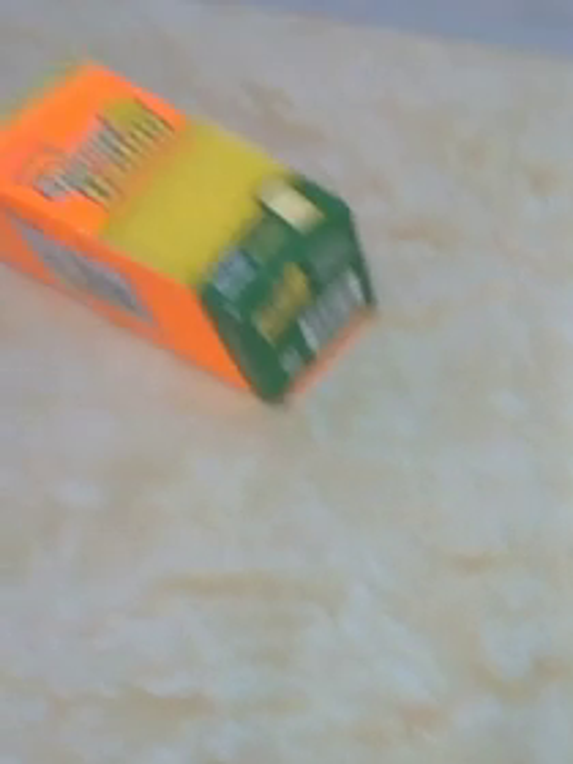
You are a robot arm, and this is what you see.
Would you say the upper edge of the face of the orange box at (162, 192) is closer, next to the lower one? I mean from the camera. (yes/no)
no
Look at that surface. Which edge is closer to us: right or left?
right
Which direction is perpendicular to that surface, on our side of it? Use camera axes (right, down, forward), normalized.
x=-0.20, y=-0.56, z=-0.81
